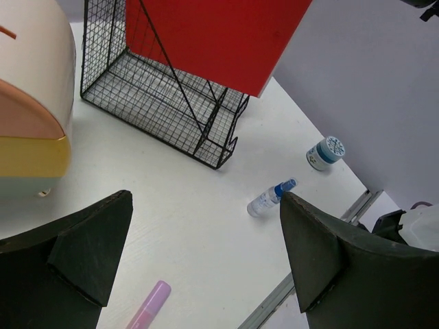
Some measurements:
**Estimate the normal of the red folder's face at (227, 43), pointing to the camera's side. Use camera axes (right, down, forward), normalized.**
[-0.20, 0.75, -0.63]

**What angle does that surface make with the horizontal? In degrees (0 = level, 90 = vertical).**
89 degrees

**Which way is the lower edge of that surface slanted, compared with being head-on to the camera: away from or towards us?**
Away from us

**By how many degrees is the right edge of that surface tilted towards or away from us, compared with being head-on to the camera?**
12 degrees towards us

